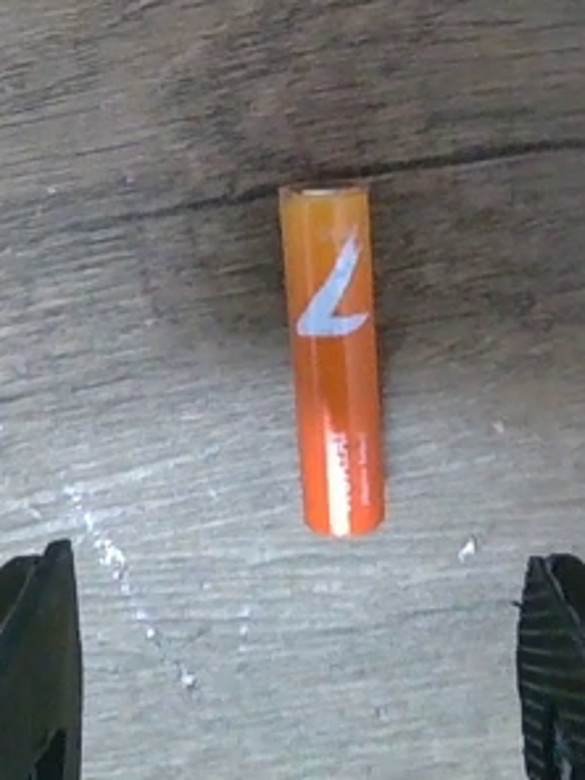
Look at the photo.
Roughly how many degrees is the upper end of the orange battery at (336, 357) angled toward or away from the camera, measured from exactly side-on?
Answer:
Toward by 18°.
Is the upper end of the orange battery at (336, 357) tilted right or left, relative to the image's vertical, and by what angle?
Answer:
Left by 5°.
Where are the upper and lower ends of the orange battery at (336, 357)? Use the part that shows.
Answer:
(322, 185) and (351, 534)
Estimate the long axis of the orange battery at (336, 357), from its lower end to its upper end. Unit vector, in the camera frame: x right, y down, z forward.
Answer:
[-0.09, -0.94, -0.33]
